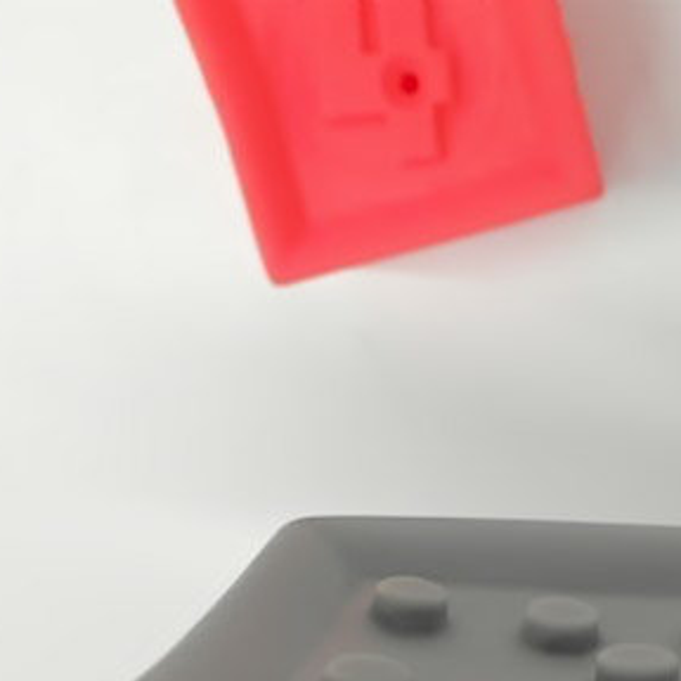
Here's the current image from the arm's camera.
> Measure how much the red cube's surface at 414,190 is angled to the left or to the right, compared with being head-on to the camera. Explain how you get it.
Normal (right, down, forward): [-0.16, 0.06, -0.99]
Result: left by 6°
